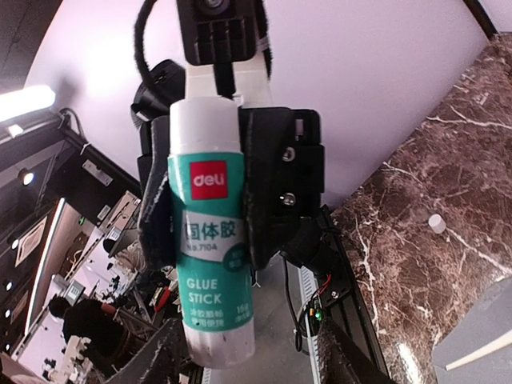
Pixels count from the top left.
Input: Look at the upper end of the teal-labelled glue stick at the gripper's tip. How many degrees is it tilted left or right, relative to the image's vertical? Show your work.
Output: Ends: upper <204, 97>; lower <221, 368>
Result: 4° left
